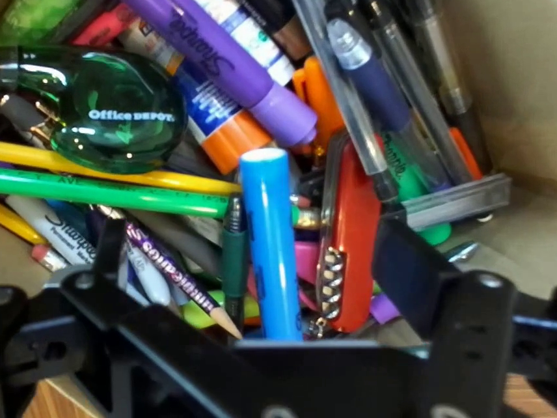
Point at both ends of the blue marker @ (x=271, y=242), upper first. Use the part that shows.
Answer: (x=260, y=149) and (x=284, y=341)
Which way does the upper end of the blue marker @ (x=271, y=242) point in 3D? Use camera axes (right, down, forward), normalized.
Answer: x=-0.10, y=-0.93, z=-0.36
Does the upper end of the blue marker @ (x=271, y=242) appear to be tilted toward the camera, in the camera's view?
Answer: yep
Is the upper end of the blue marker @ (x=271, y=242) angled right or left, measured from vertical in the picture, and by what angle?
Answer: 7° left
